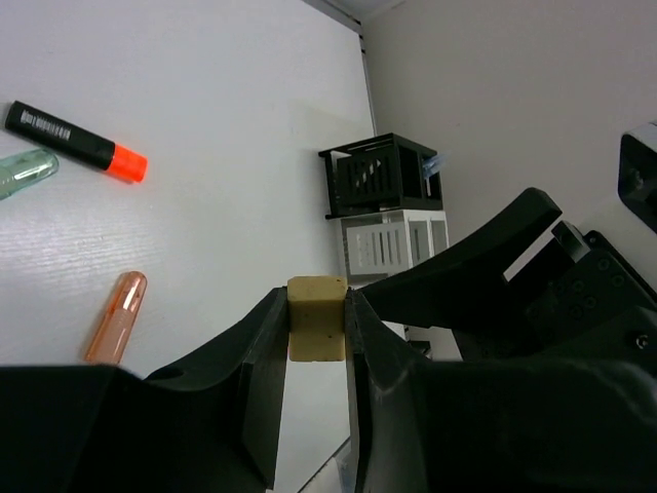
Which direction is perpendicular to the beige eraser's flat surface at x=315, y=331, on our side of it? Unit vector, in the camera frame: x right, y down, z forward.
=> [0.12, 0.48, -0.87]
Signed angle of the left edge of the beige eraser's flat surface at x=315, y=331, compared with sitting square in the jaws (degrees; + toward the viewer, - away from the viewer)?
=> 7
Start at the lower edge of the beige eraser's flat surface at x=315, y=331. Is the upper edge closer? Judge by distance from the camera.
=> Yes
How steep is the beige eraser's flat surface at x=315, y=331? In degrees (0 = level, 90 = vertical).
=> 57 degrees
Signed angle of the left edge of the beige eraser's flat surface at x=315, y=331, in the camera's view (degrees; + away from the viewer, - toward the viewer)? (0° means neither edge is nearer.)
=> -7
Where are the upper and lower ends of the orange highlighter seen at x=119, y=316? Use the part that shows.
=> x=138, y=272 and x=99, y=364
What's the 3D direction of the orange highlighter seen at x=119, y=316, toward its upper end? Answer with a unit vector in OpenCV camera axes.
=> [0.15, -0.87, 0.47]
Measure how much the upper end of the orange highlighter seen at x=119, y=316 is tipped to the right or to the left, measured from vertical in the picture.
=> Right by 22 degrees
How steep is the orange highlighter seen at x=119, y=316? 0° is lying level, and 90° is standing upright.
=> 3 degrees
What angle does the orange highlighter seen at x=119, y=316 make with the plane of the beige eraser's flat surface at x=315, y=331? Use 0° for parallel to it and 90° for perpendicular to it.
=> 54 degrees
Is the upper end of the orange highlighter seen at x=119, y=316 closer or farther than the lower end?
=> Farther
